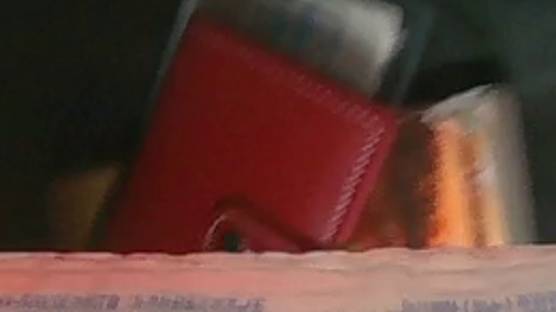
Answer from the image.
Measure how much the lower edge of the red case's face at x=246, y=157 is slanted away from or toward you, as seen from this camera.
0°

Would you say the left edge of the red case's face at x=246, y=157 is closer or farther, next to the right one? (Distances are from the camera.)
Farther

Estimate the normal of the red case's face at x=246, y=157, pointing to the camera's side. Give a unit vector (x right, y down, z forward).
[-0.57, 0.00, -0.82]

